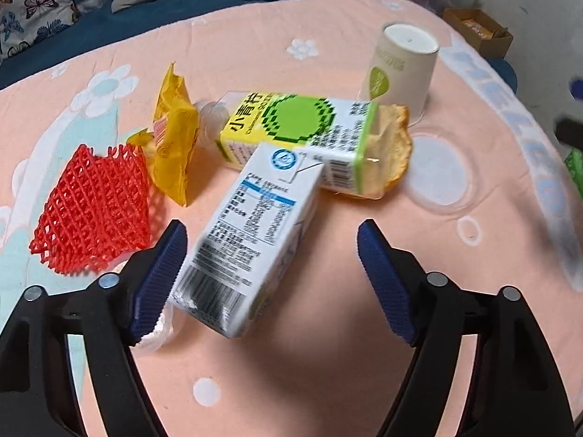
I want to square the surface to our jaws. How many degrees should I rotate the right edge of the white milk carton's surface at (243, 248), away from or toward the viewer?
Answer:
turn it away from the viewer by 2 degrees
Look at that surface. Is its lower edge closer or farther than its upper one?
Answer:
closer
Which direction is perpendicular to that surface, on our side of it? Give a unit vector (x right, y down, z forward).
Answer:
(0.04, -0.39, -0.92)
